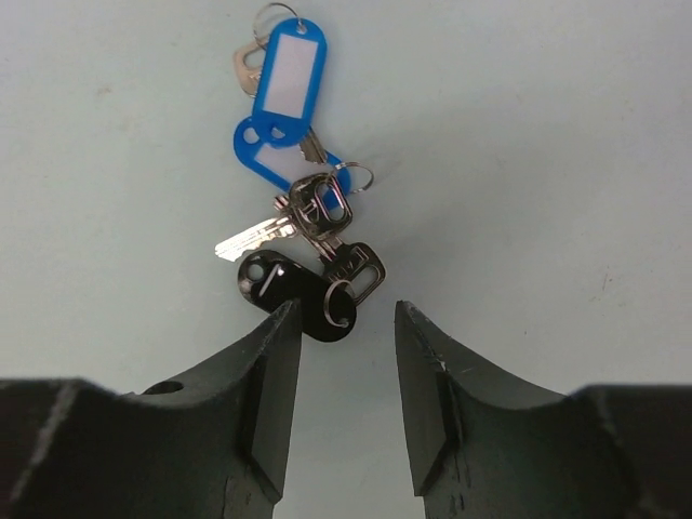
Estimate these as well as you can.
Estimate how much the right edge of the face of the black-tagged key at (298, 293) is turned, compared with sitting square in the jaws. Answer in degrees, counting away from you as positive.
4
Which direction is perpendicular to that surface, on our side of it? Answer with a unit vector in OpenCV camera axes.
x=0.04, y=0.06, z=-1.00
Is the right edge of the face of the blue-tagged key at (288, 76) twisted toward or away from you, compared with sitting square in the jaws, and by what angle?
Away from me by 8 deg
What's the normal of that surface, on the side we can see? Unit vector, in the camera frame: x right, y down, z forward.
x=0.13, y=0.02, z=-0.99
